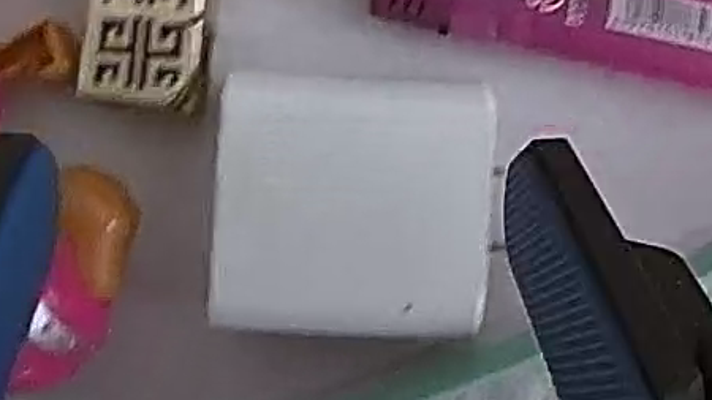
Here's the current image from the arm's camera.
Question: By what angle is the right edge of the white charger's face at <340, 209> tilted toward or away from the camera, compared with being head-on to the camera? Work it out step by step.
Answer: Normal (right, down, forward): [0.01, 0.02, -1.00]
Result: 0°.

